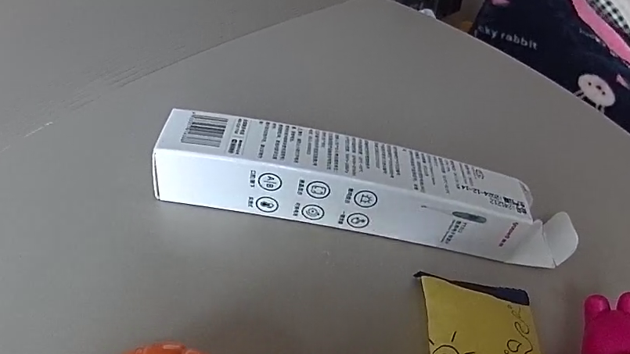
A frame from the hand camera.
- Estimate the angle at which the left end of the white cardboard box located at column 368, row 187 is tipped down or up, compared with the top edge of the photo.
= up by 13 degrees
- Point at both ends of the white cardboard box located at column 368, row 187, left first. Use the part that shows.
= column 153, row 149 and column 576, row 245
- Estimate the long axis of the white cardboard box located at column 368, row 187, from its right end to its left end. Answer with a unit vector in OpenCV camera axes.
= (-0.98, -0.19, -0.05)
